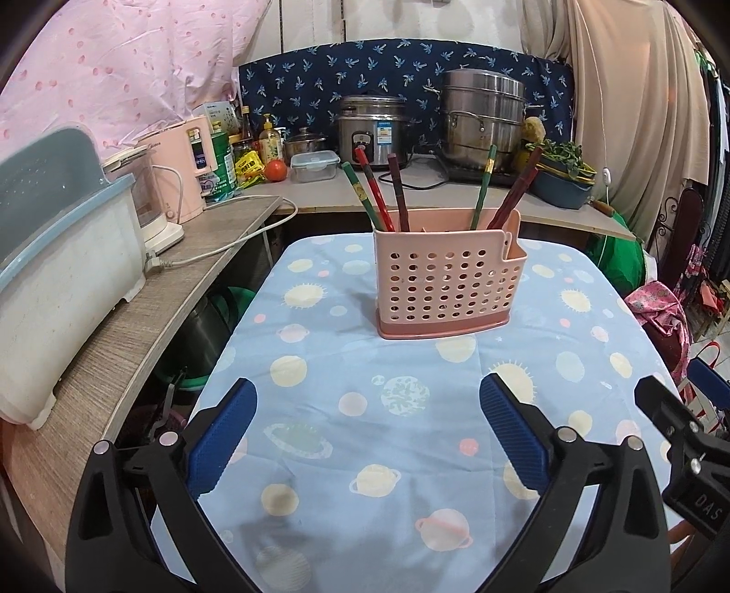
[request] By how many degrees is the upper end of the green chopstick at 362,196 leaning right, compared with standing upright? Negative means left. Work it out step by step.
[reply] Ends: upper 343,162; lower 381,231
Axis, lower to upper (right, down, forward): [-0.39, -0.53, -0.75]
Up: [-0.06, -0.78, -0.62]
Result: -21
